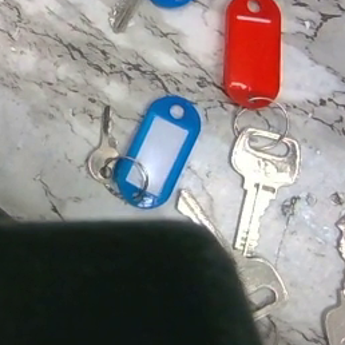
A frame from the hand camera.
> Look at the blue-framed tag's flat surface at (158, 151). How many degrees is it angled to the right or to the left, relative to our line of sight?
right by 13 degrees
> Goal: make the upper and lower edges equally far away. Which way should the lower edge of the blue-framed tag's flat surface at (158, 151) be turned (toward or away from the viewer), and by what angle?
turn it away from the viewer by 5 degrees
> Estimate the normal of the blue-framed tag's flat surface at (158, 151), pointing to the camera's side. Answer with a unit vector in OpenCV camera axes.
(0.25, -0.05, -0.97)
